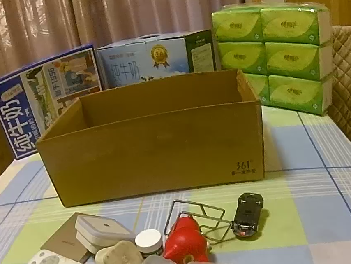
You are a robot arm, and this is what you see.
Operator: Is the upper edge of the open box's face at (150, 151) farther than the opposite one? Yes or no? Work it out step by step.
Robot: Normal (right, down, forward): (-0.04, 0.42, -0.91)
Result: No.
